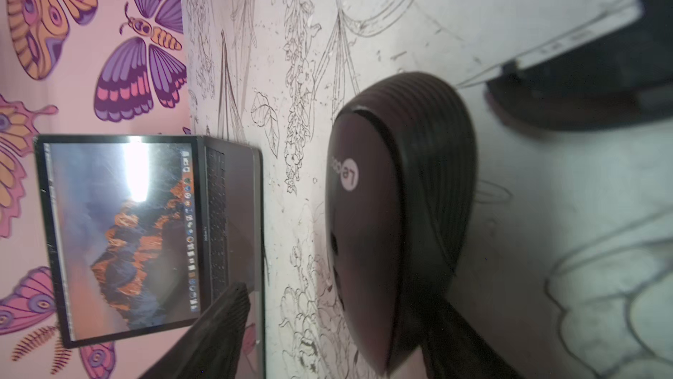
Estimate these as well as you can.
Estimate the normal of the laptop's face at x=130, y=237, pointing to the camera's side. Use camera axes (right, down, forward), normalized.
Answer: x=0.32, y=0.25, z=-0.91
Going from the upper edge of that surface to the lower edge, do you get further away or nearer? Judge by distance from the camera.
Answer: Further away
